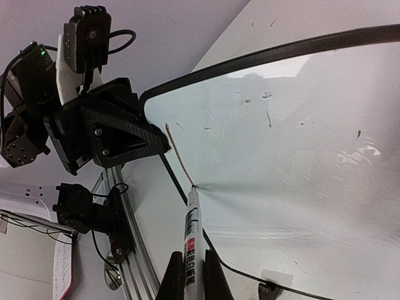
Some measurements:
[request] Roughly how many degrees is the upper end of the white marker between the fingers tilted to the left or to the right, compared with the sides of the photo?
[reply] 0 degrees
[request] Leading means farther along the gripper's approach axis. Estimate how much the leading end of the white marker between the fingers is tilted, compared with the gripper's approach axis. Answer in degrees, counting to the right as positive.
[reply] 0
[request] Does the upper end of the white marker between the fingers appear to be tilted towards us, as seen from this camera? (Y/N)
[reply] N
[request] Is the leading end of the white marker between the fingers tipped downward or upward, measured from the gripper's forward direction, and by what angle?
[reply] 10 degrees down
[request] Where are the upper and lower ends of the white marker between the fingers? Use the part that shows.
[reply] <193, 186> and <194, 299>
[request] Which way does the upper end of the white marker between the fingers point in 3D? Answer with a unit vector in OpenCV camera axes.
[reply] [-0.03, -0.27, 0.96]
